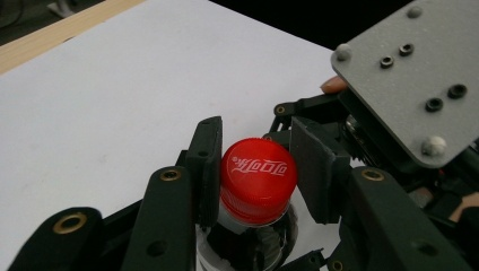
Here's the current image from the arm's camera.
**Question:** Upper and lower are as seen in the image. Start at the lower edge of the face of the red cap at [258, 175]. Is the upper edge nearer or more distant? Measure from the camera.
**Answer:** more distant

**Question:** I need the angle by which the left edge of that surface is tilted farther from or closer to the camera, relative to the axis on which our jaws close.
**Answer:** closer to the camera by 2°

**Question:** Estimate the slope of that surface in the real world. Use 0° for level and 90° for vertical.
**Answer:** 5°

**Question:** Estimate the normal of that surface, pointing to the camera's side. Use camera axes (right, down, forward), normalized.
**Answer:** x=0.04, y=-0.55, z=-0.83

